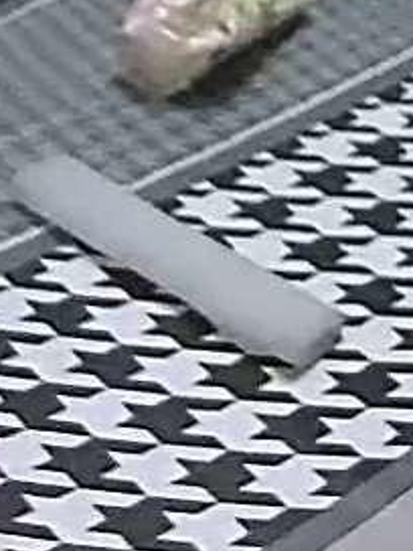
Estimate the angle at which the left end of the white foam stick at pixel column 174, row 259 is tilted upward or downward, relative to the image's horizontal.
31° upward
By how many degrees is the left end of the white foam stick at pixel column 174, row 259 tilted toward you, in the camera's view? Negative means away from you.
-28
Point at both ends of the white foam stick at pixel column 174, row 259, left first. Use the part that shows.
column 23, row 163 and column 328, row 349
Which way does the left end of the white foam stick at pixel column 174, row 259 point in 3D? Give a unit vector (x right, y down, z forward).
(-0.76, -0.47, 0.44)
